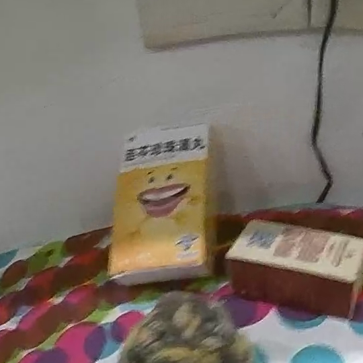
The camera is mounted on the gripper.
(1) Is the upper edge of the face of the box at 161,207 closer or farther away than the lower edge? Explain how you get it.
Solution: Normal (right, down, forward): (-0.27, -0.44, -0.86)
Result: farther away
